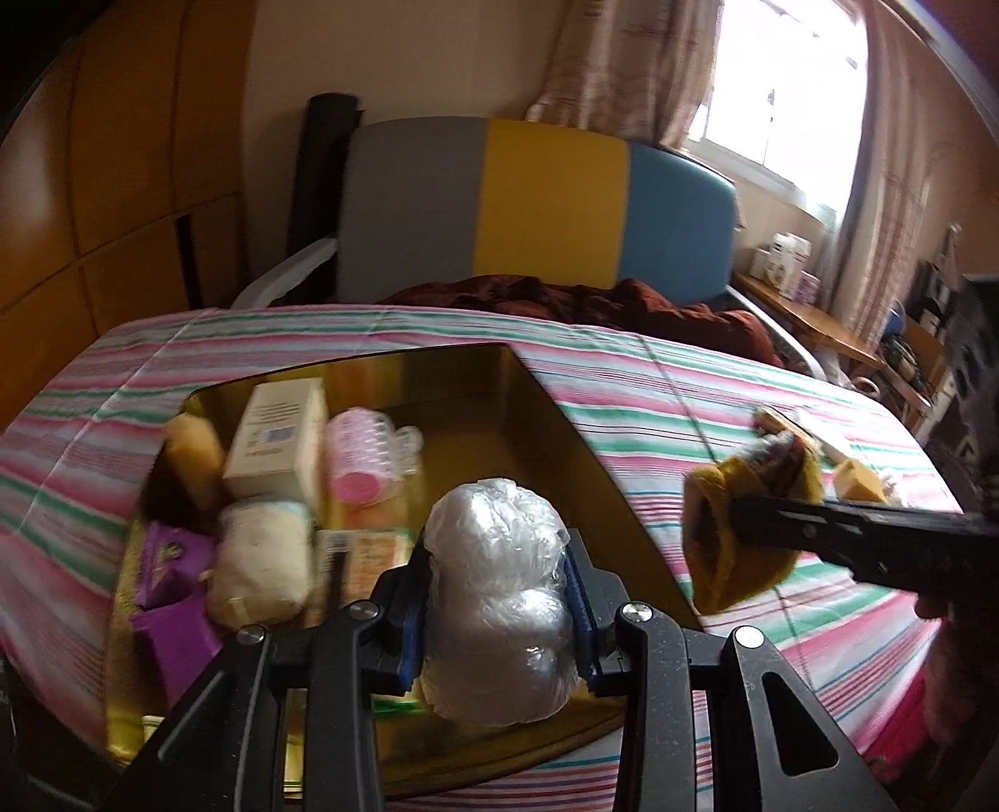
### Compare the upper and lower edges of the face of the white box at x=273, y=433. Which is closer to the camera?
lower

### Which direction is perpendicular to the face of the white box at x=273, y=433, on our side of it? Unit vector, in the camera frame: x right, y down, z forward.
[0.09, -0.80, -0.59]

